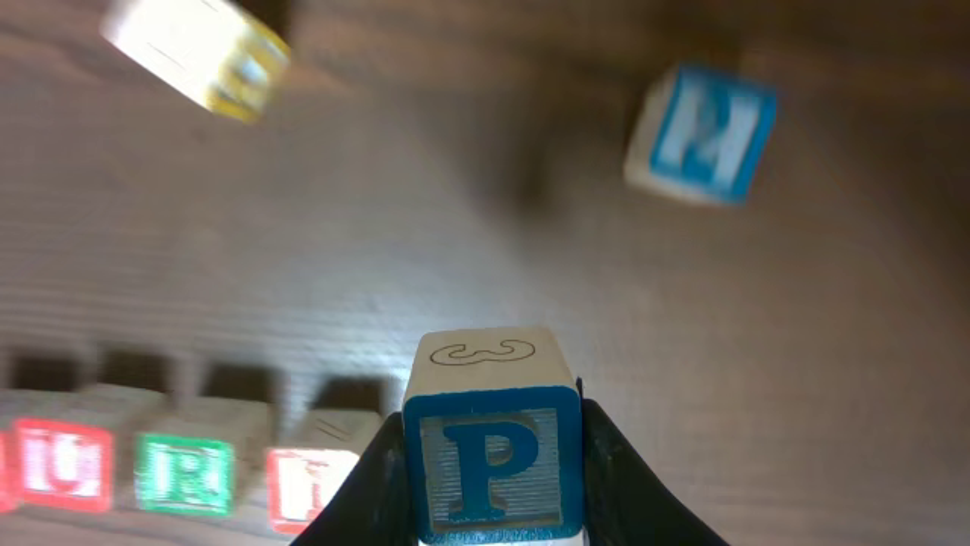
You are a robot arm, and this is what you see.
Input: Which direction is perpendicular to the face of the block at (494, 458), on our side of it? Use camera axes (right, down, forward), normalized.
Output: [0.03, 0.13, -0.99]
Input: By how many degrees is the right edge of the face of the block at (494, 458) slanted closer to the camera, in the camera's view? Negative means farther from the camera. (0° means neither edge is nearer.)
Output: -3
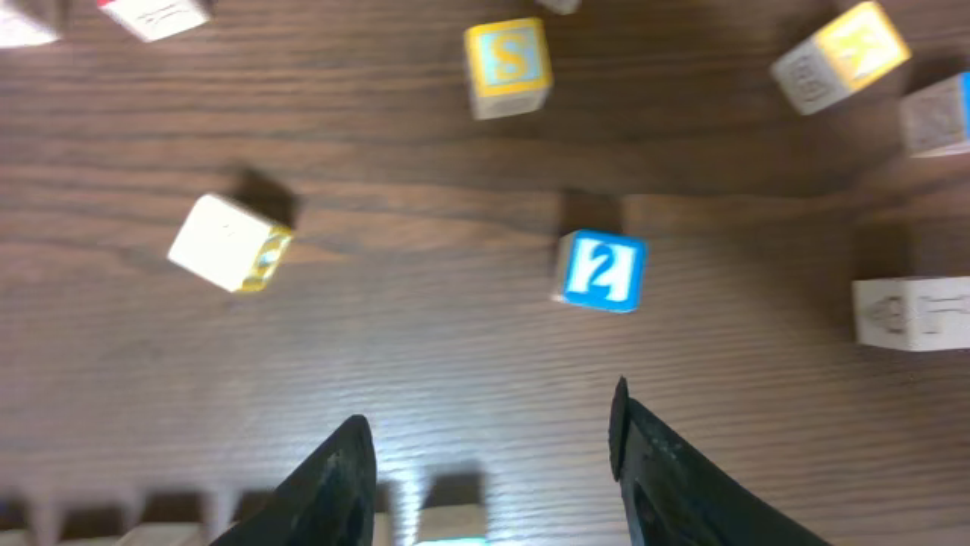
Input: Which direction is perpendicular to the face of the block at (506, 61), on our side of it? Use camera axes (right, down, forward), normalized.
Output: [0.05, -0.02, -1.00]
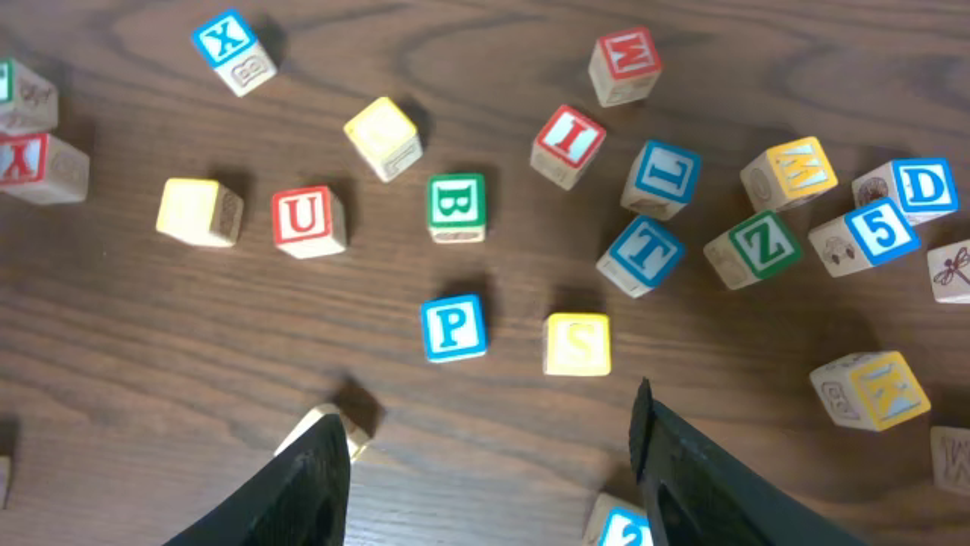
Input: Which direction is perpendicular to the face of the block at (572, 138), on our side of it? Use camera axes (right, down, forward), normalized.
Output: [-0.03, -0.20, -0.98]
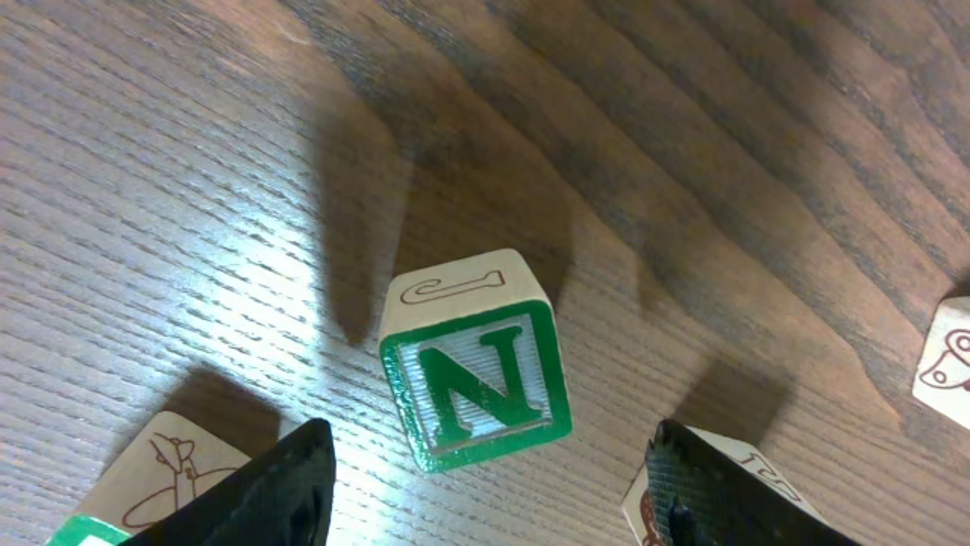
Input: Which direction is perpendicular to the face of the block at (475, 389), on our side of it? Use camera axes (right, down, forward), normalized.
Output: [0.11, 0.30, -0.95]
